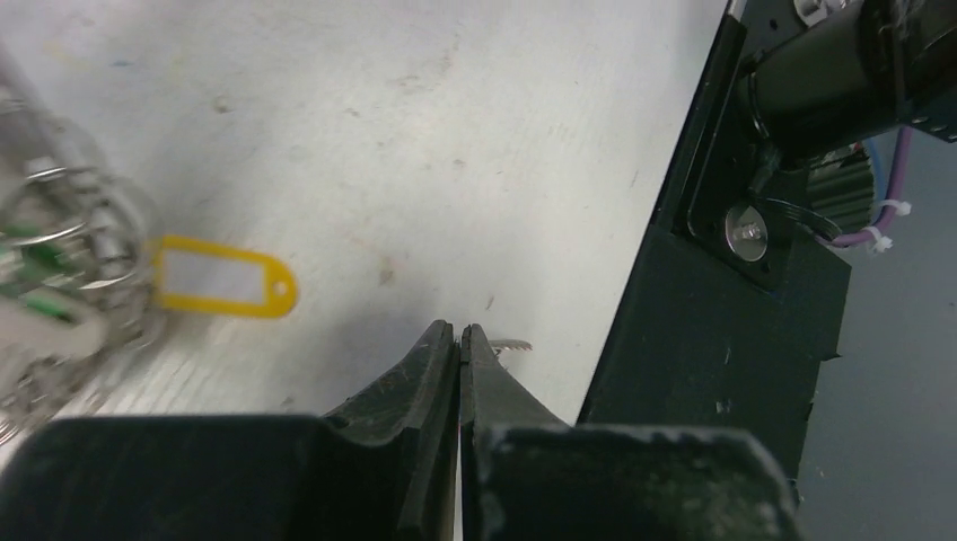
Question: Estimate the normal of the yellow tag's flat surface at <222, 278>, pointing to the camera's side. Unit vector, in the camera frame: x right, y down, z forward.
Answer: (0.38, -0.15, -0.91)

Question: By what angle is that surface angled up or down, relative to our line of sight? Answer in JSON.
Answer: {"direction": "up", "degrees": 8}

